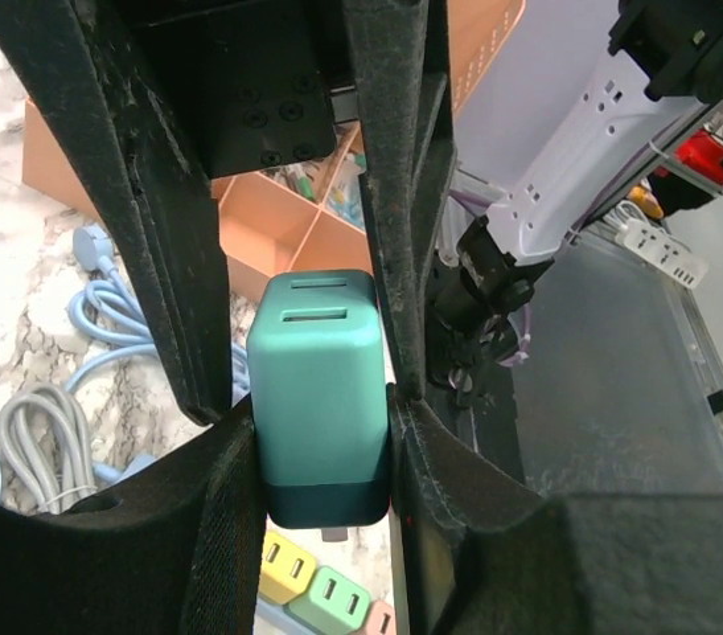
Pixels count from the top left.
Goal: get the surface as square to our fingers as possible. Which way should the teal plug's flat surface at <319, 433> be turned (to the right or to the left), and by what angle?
turn it 2 degrees right
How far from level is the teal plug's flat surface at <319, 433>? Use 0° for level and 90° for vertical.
62 degrees
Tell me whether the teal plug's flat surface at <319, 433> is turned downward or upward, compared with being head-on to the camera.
down
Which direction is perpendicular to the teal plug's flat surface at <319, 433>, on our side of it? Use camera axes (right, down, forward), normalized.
x=-0.01, y=0.35, z=-0.94
